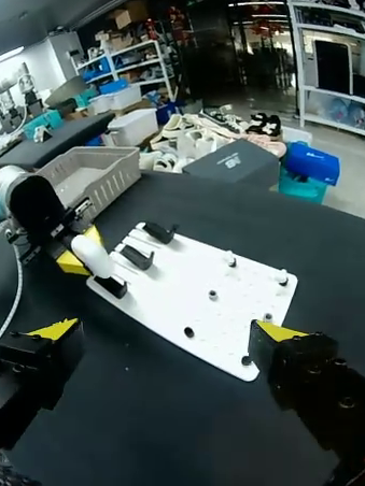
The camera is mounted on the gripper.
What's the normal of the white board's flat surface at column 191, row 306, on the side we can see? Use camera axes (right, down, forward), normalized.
x=-0.19, y=-0.66, z=-0.73
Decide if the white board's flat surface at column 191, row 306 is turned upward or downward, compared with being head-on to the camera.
up
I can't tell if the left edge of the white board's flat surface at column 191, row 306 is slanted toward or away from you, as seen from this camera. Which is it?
away
